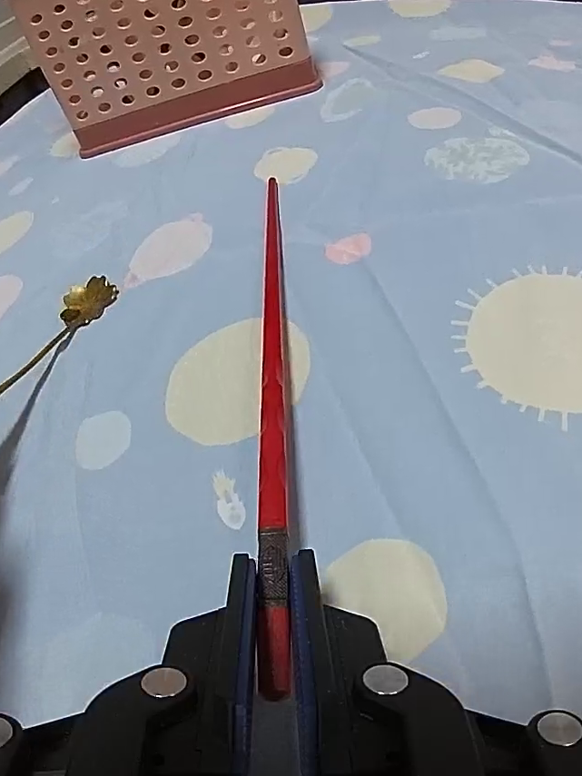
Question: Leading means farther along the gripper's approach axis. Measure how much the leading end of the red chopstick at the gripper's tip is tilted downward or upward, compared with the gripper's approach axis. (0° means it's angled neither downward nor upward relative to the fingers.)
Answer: 33° up

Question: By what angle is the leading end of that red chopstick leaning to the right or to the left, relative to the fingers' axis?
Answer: 0°

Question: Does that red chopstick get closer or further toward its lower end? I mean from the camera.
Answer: closer

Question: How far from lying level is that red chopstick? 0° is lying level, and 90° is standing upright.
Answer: 7°

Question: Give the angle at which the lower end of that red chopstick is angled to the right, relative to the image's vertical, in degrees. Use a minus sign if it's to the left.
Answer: 0

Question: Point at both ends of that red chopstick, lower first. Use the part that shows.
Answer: (x=274, y=699) and (x=272, y=178)

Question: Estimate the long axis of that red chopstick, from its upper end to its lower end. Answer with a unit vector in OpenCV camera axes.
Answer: (0.02, 0.68, -0.73)

